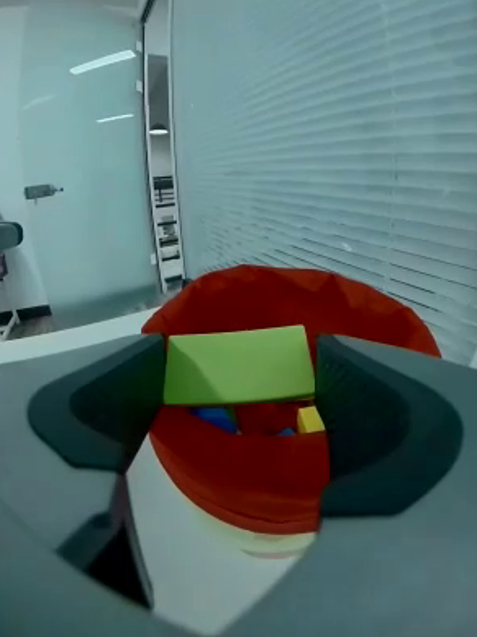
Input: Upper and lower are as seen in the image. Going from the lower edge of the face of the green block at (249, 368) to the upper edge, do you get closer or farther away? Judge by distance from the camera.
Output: farther away
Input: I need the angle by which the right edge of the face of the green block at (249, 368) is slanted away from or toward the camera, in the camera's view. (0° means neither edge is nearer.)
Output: toward the camera by 6°
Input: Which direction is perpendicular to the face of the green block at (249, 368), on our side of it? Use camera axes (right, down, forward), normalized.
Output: x=-0.14, y=-0.33, z=-0.93
